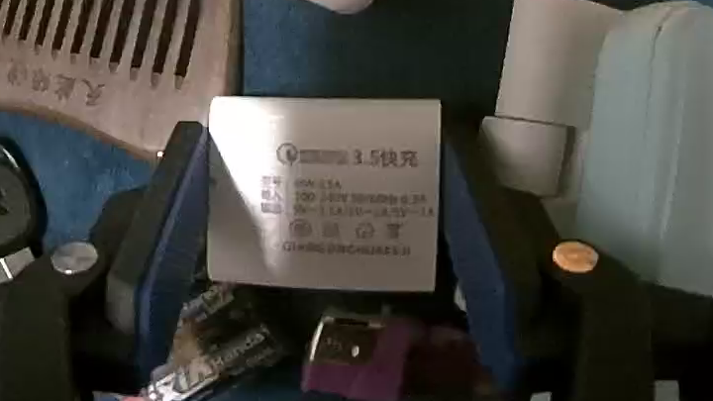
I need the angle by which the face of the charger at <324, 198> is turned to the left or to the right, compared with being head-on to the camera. 9 degrees left
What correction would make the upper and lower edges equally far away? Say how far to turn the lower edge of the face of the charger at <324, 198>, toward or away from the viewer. Turn it 14 degrees toward the viewer
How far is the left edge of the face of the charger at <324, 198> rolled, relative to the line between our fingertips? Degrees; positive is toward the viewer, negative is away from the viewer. -10
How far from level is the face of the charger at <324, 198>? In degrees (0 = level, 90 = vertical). 5 degrees
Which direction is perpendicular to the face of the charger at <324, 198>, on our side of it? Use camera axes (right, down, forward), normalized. x=-0.11, y=0.25, z=-0.96
